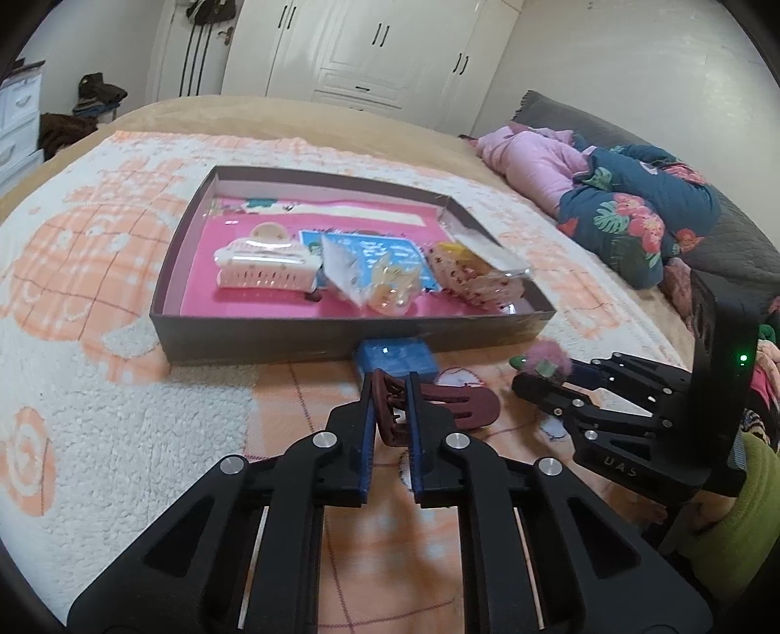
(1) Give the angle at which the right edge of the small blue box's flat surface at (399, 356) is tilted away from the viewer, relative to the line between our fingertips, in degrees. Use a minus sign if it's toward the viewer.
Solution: 16
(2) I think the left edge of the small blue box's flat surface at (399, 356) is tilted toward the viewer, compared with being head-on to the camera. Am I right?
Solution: yes
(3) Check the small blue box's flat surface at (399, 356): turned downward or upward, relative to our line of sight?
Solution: upward
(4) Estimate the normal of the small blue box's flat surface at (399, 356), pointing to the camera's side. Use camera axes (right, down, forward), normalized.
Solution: x=0.29, y=-0.71, z=-0.64
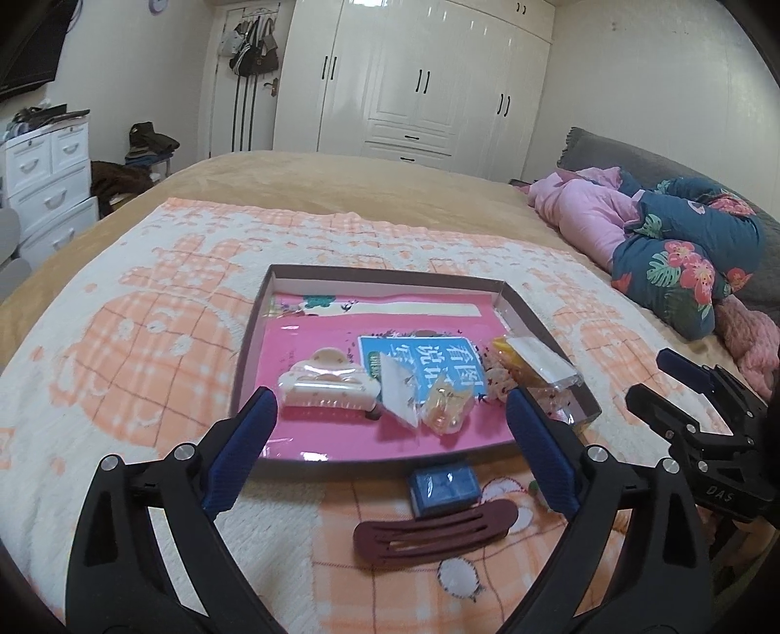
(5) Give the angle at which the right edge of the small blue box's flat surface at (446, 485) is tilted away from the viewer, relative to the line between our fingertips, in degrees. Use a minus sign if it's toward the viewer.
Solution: 8
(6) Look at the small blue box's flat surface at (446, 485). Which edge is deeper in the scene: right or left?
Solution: the right edge
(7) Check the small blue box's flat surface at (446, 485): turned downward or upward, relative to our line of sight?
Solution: upward
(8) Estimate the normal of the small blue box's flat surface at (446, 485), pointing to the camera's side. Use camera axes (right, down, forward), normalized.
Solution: x=0.16, y=-0.80, z=-0.58
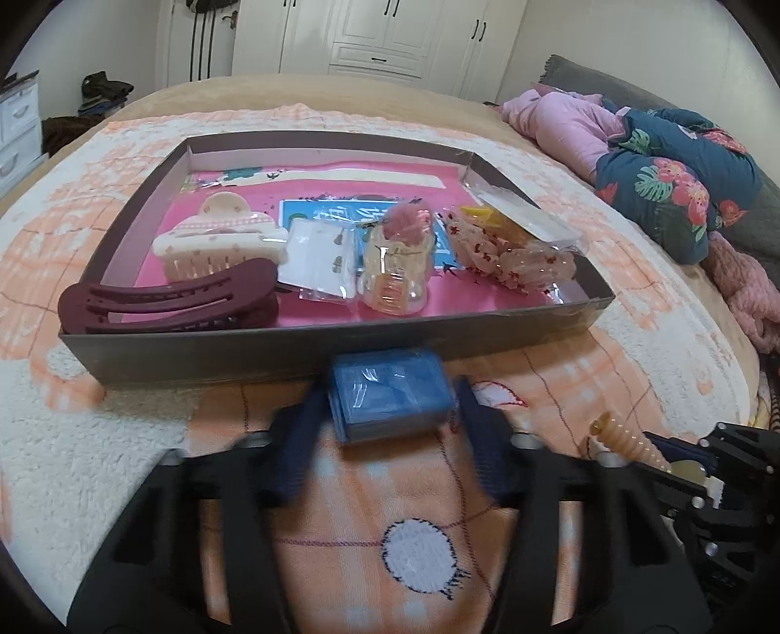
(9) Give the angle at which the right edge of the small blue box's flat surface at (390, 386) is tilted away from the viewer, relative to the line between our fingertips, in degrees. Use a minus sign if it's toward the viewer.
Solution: 11
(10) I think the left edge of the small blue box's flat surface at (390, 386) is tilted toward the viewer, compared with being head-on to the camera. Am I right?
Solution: yes
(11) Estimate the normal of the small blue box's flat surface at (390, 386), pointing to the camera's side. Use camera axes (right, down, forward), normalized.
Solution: x=0.21, y=-0.64, z=-0.74
